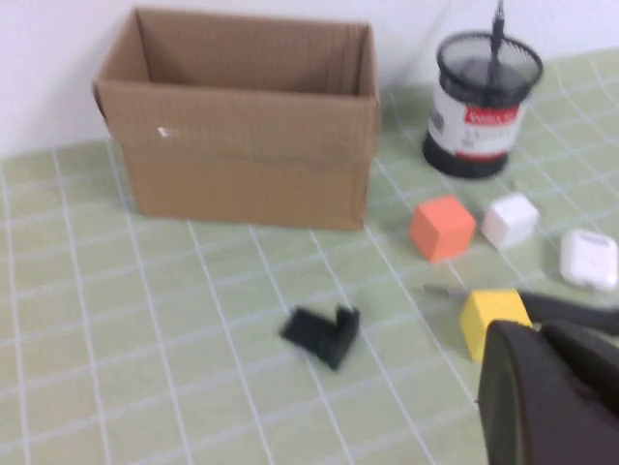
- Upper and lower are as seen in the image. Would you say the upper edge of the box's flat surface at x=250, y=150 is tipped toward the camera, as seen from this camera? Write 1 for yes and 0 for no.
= 1
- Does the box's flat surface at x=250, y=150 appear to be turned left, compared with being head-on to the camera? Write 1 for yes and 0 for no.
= 1
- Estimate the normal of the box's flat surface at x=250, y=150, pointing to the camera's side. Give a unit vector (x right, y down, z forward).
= [-0.08, 0.77, -0.64]
